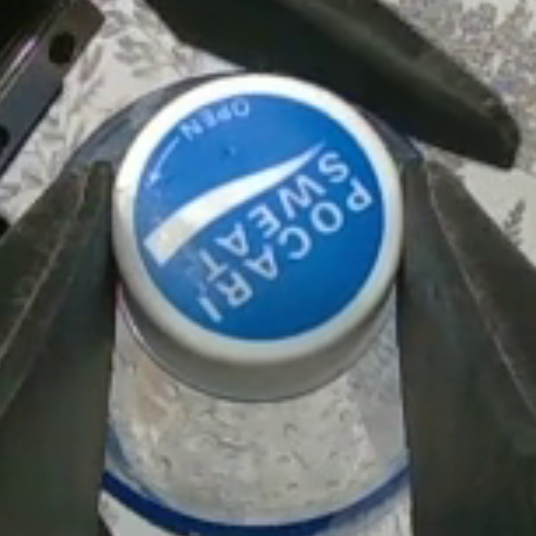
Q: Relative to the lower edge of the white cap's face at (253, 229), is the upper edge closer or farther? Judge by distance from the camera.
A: farther
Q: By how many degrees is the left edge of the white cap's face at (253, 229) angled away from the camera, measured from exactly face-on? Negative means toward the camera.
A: -2
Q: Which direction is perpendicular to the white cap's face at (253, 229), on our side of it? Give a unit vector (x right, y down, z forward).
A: x=0.04, y=-0.16, z=-0.99
